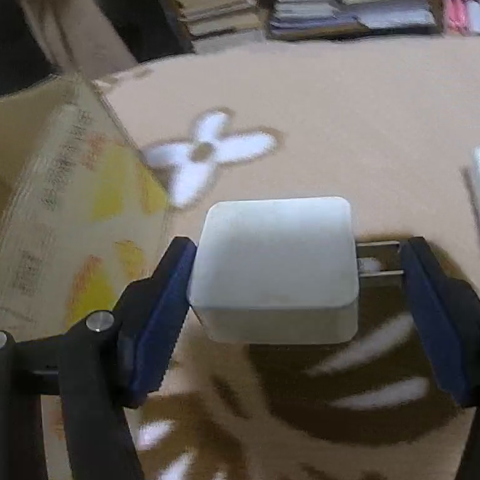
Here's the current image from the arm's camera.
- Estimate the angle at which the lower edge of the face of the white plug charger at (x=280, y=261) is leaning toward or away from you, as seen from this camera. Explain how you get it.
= Normal (right, down, forward): (-0.19, -0.56, -0.81)
Result: 31 deg toward.
